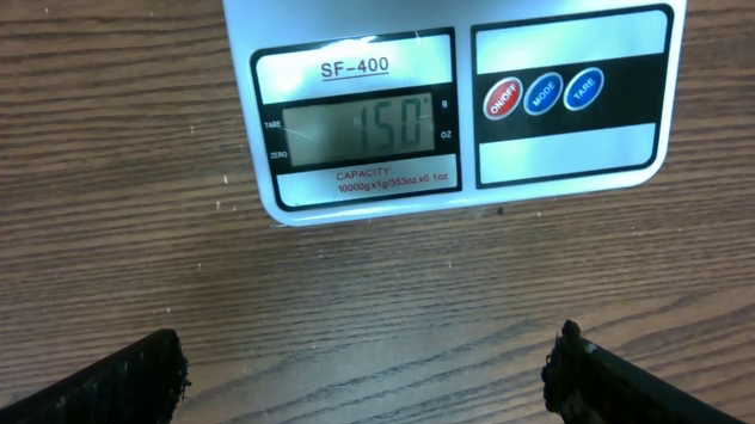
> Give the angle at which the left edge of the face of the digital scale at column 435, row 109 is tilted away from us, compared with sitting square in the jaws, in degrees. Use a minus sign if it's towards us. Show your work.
Normal (right, down, forward): x=0.05, y=0.30, z=-0.95
Line between the fingertips: x=1.00, y=0.01, z=0.01
Result: -3
